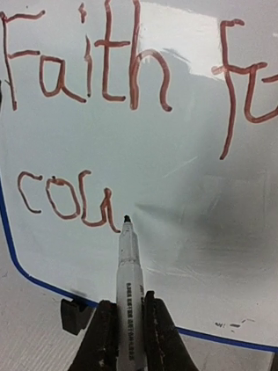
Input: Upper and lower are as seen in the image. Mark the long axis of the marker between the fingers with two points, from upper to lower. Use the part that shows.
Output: (130, 215) and (130, 370)
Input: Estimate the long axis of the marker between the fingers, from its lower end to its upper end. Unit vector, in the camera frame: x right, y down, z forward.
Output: [-0.03, -0.47, 0.88]
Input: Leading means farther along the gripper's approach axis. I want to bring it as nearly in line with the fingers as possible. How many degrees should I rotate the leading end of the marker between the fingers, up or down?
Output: turn it up by 3 degrees
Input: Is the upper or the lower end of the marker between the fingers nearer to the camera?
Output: lower
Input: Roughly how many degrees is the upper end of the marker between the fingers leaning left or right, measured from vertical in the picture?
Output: 0 degrees
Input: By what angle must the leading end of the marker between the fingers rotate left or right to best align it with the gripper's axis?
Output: 0 degrees
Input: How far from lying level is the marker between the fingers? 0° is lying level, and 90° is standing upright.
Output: 32 degrees
